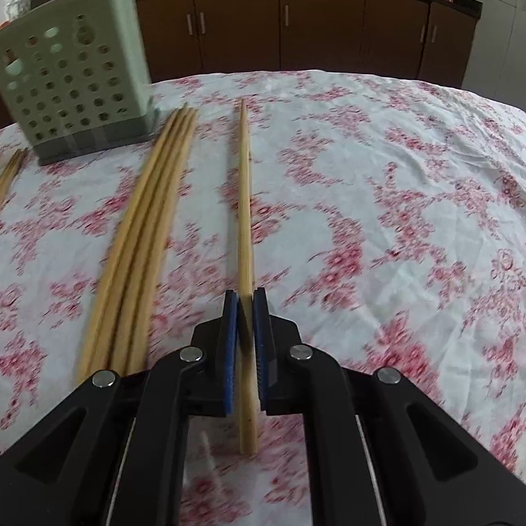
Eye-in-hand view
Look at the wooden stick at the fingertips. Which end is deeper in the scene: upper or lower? upper
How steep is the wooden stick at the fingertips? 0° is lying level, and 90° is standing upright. 1°
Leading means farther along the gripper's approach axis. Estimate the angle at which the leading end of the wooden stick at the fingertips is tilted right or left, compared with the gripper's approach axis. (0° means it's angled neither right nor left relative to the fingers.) 1° left
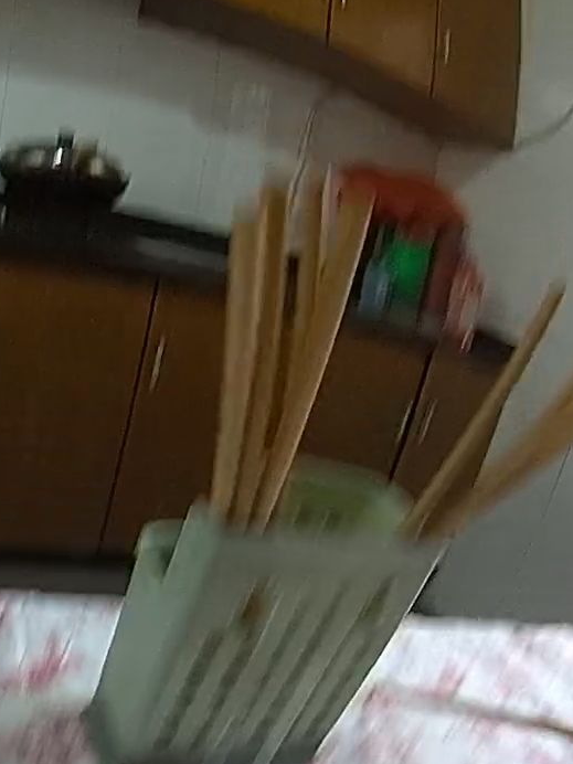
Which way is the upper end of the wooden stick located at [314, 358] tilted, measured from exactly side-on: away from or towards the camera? towards
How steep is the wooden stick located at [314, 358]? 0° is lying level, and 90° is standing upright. 60°
